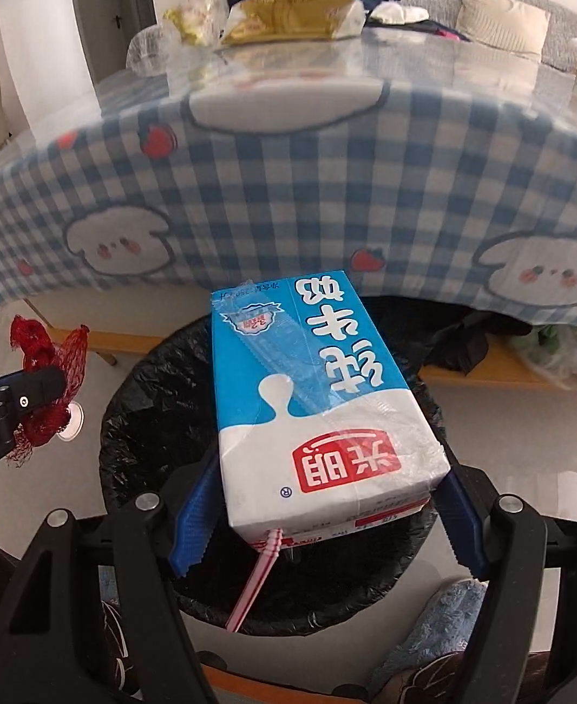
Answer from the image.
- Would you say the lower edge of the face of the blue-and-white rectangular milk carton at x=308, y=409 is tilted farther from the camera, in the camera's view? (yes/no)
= no
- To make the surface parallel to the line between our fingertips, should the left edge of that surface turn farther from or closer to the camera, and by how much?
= turn it 1° closer to the camera
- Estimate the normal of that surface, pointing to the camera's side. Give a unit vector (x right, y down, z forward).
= (-0.12, -0.66, -0.75)
